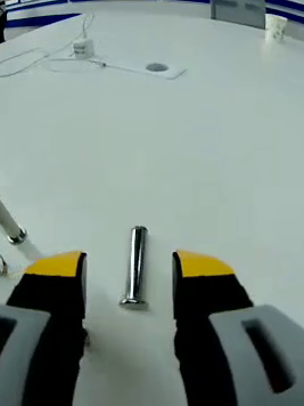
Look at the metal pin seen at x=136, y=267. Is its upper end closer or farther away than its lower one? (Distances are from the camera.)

Farther away.

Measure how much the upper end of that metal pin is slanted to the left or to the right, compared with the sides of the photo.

Right by 6 degrees.

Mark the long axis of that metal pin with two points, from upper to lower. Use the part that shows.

x=140, y=226 and x=131, y=308

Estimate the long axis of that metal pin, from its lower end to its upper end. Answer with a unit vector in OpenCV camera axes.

[0.03, -0.75, 0.66]

